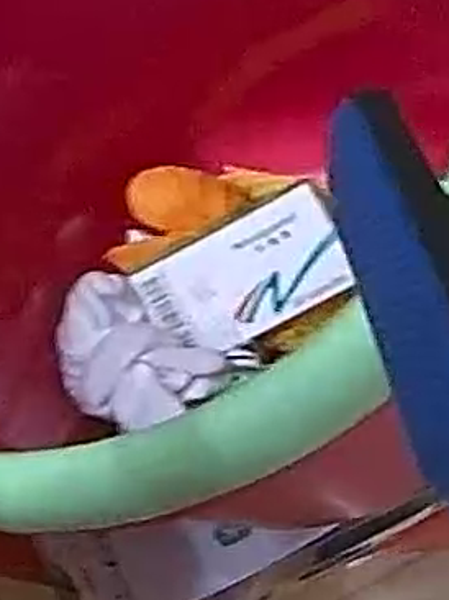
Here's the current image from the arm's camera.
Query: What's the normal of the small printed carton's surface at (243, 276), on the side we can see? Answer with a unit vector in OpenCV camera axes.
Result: [-0.13, 0.24, -0.96]
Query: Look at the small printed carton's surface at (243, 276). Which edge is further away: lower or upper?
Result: the lower edge
